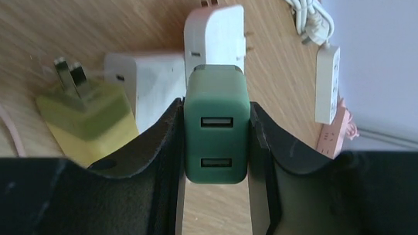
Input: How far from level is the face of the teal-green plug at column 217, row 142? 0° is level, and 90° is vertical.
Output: 57 degrees
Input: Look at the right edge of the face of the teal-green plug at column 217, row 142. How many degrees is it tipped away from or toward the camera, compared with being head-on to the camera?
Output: 1 degree toward
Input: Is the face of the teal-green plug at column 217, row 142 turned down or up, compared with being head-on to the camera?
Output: down
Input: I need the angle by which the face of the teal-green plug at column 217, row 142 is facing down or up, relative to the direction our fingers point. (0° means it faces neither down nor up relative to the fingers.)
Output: 36 degrees up
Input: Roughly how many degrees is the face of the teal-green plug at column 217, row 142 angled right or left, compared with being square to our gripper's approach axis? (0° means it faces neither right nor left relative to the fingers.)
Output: 1 degree left
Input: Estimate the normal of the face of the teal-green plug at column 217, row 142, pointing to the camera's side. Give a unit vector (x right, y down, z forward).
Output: (-0.04, 0.39, -0.92)
